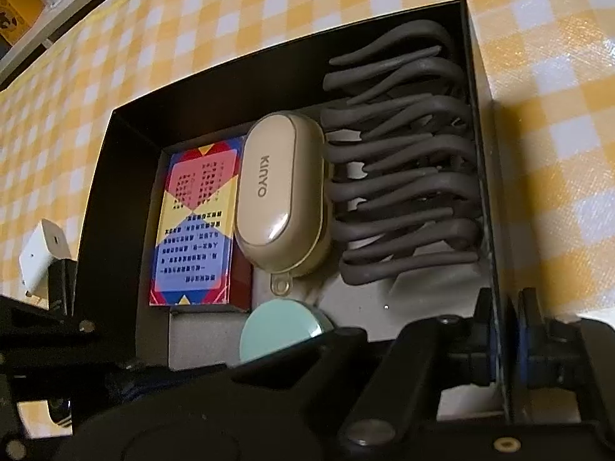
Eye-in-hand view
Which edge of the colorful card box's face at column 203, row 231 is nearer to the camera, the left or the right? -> the right edge
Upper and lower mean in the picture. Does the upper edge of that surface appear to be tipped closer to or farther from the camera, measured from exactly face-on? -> farther from the camera
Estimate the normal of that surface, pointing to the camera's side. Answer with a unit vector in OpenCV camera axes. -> (-0.48, -0.31, -0.82)
